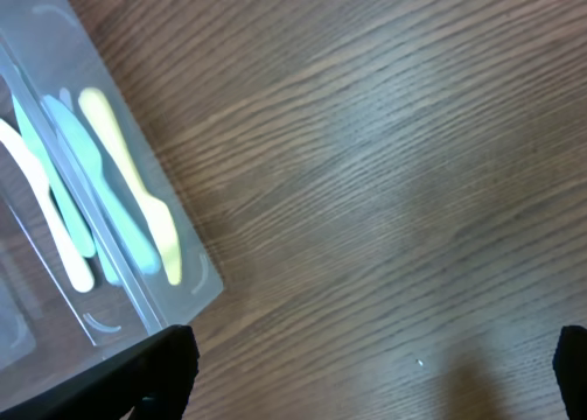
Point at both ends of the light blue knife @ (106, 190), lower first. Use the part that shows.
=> (152, 274) and (52, 94)
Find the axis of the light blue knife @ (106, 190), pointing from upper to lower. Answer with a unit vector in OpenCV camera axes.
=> x=0.45, y=0.89, z=-0.02
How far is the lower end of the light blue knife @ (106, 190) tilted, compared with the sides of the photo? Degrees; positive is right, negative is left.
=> 29
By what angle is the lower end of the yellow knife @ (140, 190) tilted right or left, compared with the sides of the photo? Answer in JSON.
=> {"direction": "right", "degrees": 29}
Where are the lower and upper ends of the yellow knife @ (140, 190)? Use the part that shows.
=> (189, 278) and (84, 88)
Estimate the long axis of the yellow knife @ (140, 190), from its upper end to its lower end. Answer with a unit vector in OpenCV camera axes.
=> x=0.45, y=0.89, z=0.03
